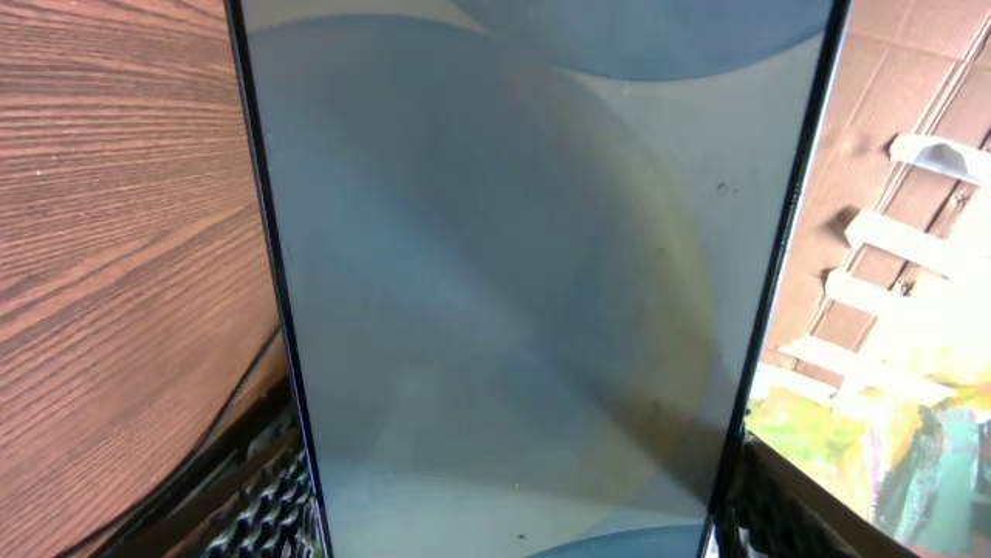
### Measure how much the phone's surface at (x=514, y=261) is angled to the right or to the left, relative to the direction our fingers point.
1 deg left

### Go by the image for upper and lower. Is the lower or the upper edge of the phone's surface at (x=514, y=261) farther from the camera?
lower

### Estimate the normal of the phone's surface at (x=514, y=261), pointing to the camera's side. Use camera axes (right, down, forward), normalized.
(-0.02, 0.39, -0.92)

